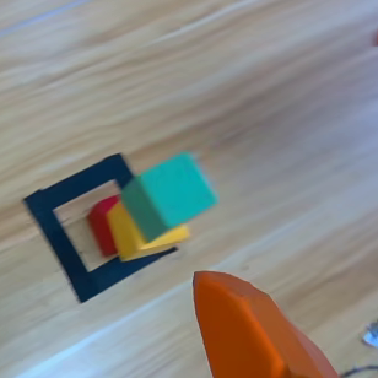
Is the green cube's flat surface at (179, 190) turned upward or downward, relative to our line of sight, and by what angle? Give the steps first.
Normal (right, down, forward): x=0.40, y=-0.33, z=-0.85
Result: 21° upward
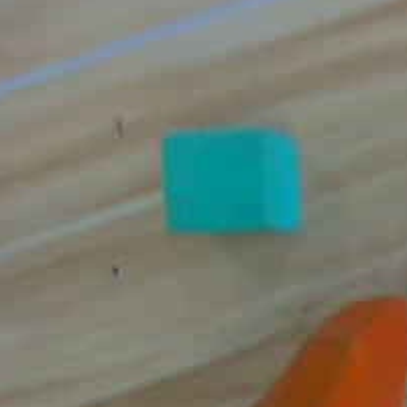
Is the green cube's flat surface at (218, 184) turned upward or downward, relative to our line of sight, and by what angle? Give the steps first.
Normal (right, down, forward): x=-0.42, y=-0.08, z=-0.91
Result: 6° upward
